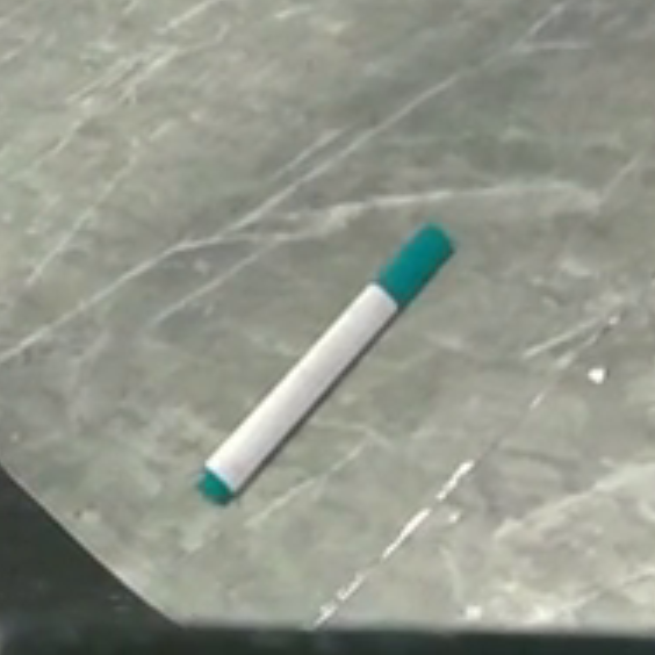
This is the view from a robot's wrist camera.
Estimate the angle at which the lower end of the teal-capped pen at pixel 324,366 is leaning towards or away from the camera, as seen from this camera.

16 degrees towards.

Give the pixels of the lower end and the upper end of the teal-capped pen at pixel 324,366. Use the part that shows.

207,496 and 443,232

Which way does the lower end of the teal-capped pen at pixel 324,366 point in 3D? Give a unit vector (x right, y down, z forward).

x=-0.63, y=0.72, z=-0.29

